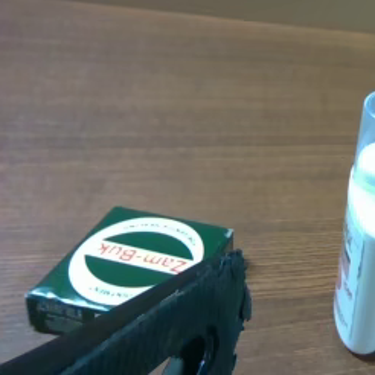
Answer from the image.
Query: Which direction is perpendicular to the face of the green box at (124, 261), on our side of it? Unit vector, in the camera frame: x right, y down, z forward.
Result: [-0.06, -0.74, -0.67]
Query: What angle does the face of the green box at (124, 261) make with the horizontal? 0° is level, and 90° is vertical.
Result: 1 degree.
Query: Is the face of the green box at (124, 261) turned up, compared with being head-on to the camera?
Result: Yes.
